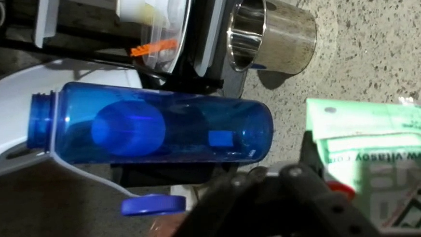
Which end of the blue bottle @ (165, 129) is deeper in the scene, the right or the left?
right

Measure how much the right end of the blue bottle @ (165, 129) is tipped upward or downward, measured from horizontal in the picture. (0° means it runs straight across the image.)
3 degrees down

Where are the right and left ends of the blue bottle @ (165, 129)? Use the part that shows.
(272, 134) and (28, 122)

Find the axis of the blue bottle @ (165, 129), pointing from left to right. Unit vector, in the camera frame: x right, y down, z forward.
[0.96, 0.07, 0.28]

